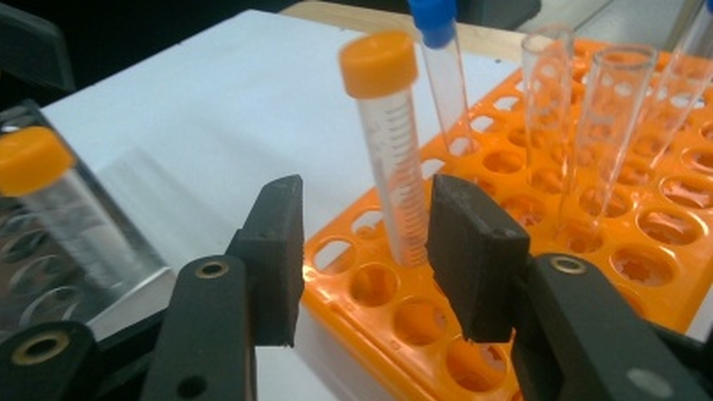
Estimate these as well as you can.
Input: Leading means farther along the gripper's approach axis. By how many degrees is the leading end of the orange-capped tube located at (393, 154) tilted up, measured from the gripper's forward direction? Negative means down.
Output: -64
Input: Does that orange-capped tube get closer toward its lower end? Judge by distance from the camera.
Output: no
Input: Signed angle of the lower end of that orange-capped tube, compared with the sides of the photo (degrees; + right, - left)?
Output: 10
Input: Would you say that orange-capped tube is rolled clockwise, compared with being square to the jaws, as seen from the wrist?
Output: no
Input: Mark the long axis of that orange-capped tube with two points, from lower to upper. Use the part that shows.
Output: (413, 266) and (372, 34)
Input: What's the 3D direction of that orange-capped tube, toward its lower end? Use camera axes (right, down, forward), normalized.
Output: [0.21, 0.72, 0.66]
